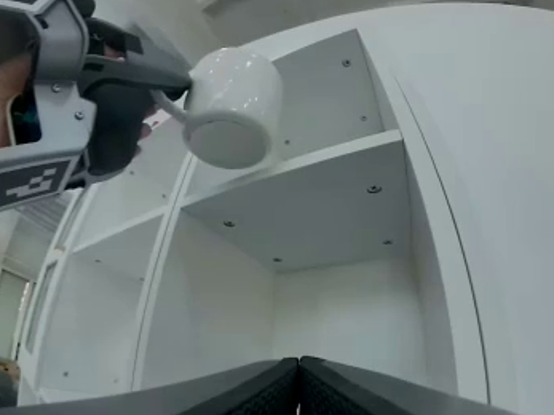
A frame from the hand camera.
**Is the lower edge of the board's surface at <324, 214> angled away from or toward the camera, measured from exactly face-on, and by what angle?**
Away by 56°.

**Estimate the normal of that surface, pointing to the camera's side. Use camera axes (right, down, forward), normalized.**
x=-0.08, y=0.82, z=-0.57

